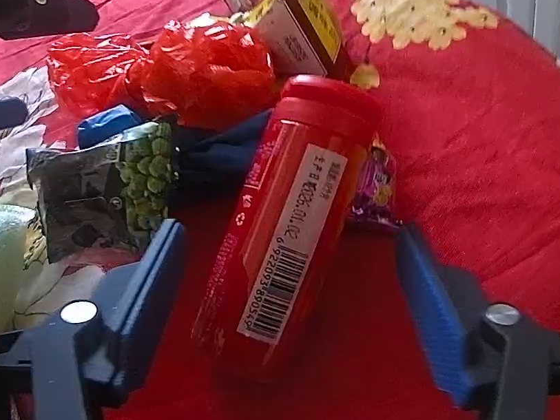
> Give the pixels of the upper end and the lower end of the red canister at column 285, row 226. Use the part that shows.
column 332, row 79 and column 236, row 372
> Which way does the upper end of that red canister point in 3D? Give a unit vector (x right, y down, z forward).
[0.31, -0.95, 0.06]
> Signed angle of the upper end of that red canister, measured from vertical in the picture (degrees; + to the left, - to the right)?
-18
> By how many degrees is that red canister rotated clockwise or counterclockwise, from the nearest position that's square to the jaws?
clockwise by 20 degrees
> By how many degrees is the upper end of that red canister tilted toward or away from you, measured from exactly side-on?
away from me by 2 degrees
